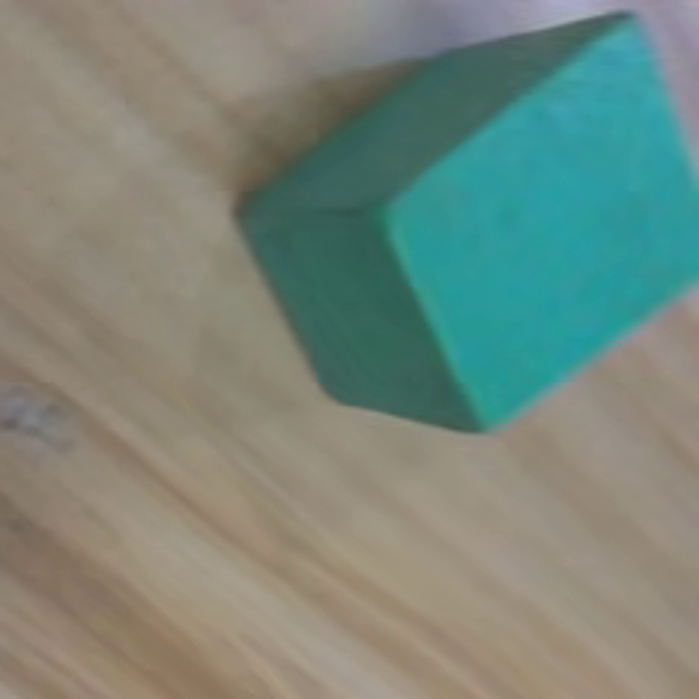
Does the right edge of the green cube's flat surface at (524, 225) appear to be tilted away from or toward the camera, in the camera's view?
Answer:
away
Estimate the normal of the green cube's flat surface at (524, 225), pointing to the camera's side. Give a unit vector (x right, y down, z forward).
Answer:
[0.53, 0.11, -0.84]
